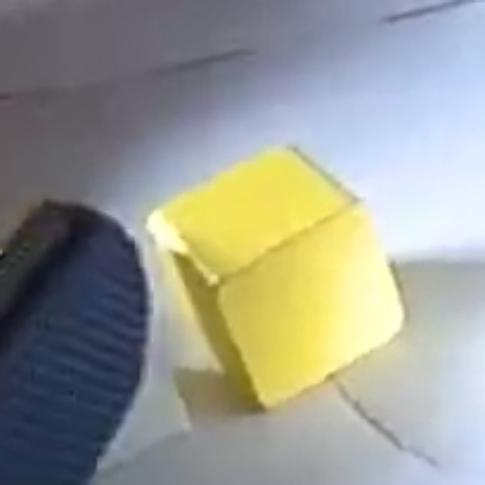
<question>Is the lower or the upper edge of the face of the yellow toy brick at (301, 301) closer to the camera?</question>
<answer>upper</answer>
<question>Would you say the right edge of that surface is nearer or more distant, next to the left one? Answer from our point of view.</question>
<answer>more distant</answer>
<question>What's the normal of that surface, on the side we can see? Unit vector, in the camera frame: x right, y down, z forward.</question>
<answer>[0.44, 0.41, -0.80]</answer>
